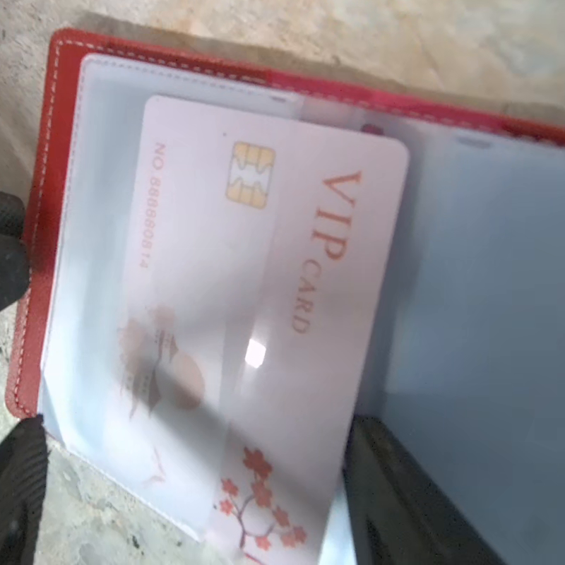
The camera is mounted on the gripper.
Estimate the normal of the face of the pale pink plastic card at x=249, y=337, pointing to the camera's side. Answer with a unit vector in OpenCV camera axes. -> x=-0.32, y=0.26, z=-0.91
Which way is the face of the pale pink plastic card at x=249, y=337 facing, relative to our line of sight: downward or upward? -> Down.
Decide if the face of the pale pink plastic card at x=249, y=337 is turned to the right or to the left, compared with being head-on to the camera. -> Left.
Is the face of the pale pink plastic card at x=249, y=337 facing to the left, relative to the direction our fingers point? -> Yes.
